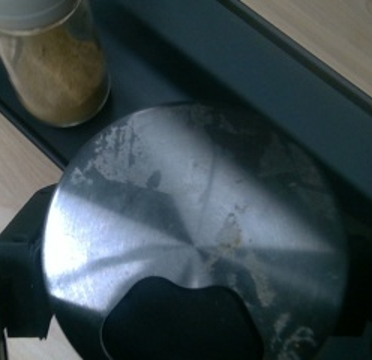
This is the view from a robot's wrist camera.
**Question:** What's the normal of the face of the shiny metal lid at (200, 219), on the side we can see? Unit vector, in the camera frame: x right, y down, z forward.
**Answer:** x=0.10, y=-0.19, z=-0.98

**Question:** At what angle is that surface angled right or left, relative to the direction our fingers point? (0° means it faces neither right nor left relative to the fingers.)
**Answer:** 3° left.

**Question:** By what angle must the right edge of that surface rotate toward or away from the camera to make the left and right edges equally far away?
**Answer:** Turn it 8° toward the camera.

